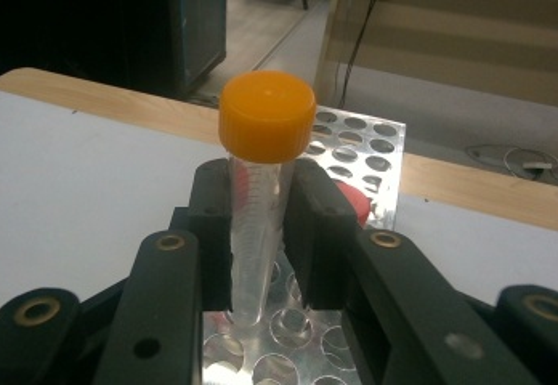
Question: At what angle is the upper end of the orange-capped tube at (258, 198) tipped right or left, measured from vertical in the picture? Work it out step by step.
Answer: Ends: upper (270, 71); lower (245, 326)
Result: 6 deg right.

